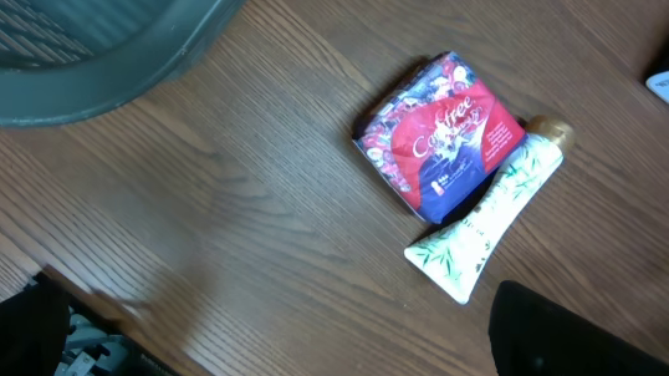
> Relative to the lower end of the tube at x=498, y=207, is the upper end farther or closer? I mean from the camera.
farther
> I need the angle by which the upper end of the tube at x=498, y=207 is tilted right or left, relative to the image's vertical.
right by 39 degrees
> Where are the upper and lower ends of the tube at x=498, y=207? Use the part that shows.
x=565, y=123 and x=436, y=284
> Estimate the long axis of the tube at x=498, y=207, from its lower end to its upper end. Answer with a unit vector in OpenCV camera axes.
x=0.64, y=-0.77, z=0.09
